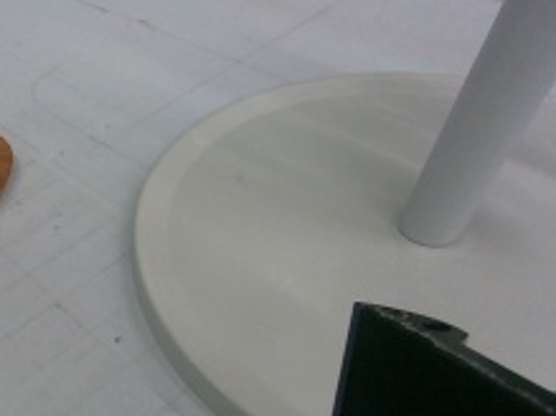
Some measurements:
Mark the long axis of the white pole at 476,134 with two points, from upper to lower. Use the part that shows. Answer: 538,1 and 426,245
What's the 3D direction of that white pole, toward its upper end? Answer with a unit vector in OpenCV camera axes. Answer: (0.10, -0.79, -0.61)
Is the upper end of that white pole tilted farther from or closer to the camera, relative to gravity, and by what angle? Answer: 2 degrees farther.
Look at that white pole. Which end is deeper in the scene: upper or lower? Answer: Lower.
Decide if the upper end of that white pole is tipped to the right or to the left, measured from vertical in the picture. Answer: Right.
